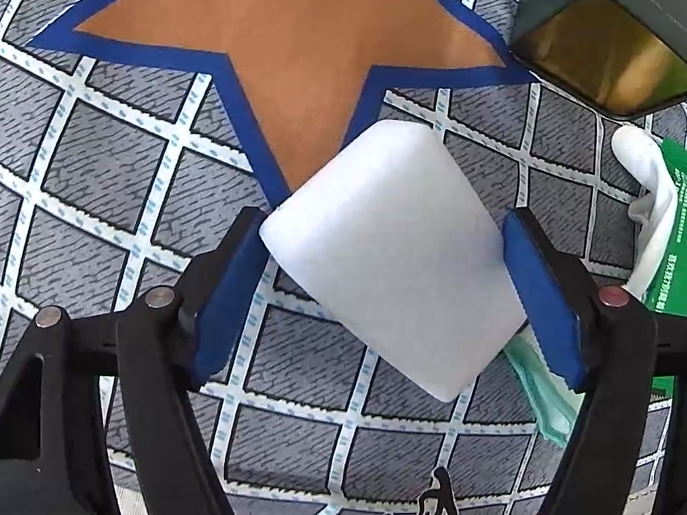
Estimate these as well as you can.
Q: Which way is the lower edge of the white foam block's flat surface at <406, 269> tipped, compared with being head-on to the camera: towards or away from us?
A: away
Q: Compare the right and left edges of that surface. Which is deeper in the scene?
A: right
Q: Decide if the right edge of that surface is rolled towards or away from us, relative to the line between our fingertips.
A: away
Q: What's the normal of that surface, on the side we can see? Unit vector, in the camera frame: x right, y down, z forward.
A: (0.28, 0.34, -0.90)
